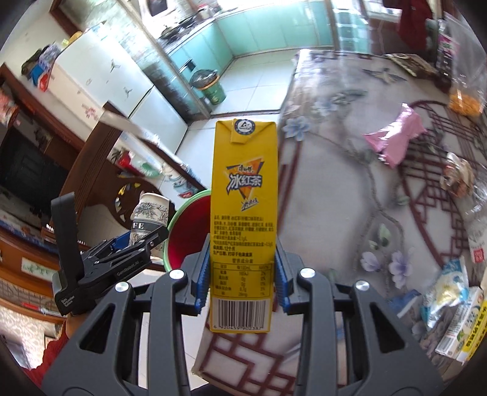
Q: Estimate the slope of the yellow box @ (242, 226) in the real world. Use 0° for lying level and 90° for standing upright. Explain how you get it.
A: Ends: upper (244, 119); lower (240, 333)
Axis, lower to upper (right, down, forward): [0.02, -1.00, 0.07]
Up: [-0.36, -0.40, -0.84]
Result: 20°.
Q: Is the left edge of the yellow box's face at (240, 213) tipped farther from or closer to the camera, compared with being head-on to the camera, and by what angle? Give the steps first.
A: Normal (right, down, forward): [-0.02, -0.08, -1.00]
Result: 2° farther.
